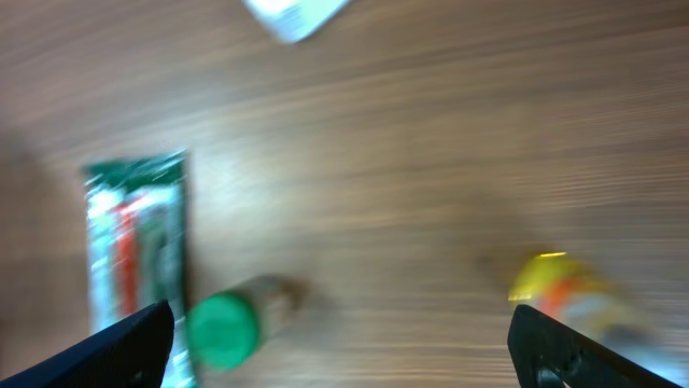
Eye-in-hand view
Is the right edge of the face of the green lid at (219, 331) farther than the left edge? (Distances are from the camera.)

no

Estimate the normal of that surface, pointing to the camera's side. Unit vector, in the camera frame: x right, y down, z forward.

[-0.24, -0.01, -0.97]

